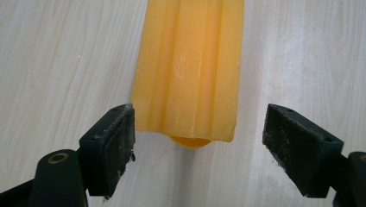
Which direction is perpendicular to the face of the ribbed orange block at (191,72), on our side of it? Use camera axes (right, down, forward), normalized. [-0.09, -0.17, -0.98]
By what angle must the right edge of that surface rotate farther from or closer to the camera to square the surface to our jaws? Turn it farther from the camera by 5°
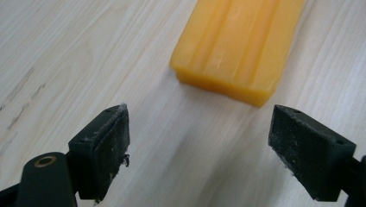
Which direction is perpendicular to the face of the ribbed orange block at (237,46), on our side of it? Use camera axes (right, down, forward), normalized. [-0.19, -0.26, -0.95]
